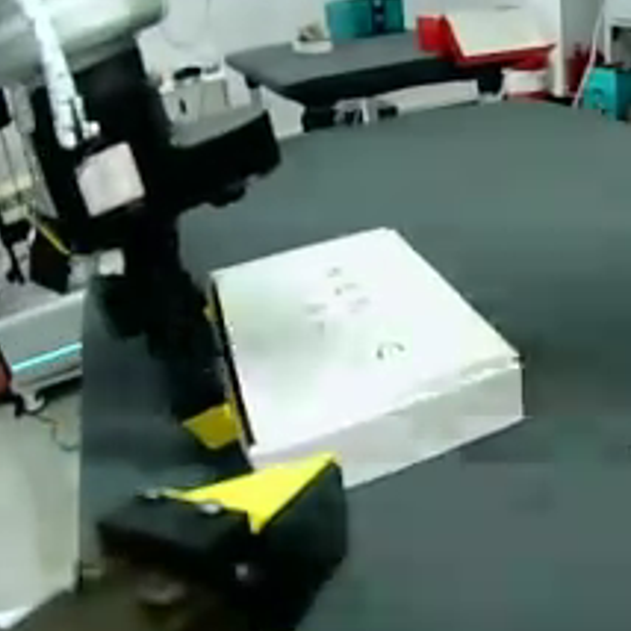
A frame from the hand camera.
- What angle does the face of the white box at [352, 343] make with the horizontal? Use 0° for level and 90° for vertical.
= 3°
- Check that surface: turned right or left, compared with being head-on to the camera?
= Left
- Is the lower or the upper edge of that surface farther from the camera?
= The upper edge
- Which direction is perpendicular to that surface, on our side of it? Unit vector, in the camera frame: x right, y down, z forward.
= x=-0.22, y=-0.82, z=-0.53
